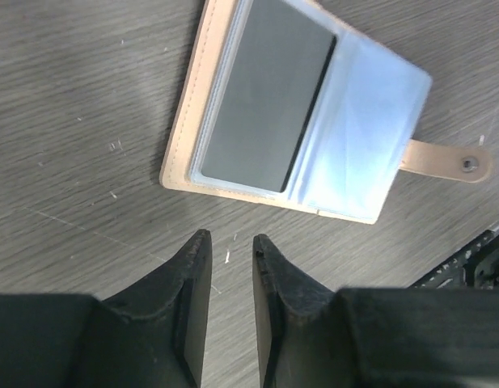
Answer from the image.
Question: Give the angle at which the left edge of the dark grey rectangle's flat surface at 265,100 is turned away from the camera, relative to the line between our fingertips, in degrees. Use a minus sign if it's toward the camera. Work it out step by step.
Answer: Normal (right, down, forward): [0.50, 0.30, -0.81]
Line between the fingertips: [1.00, 0.00, 0.04]
Result: -28

